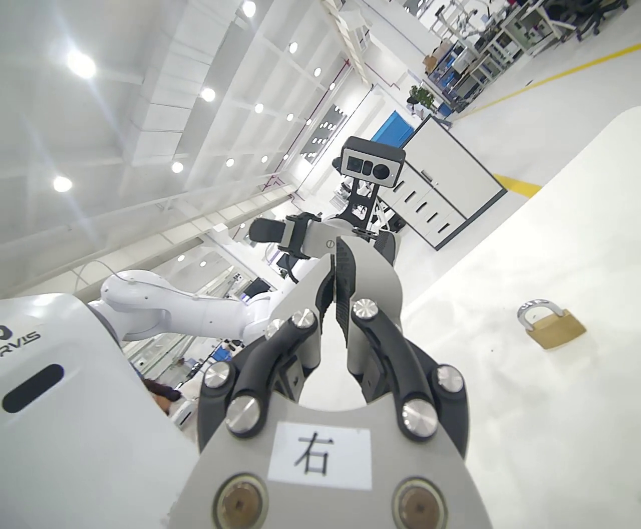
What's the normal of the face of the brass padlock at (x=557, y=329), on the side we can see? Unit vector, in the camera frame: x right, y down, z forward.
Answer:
(-0.41, 0.47, -0.78)
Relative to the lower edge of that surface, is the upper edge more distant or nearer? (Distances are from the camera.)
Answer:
Nearer
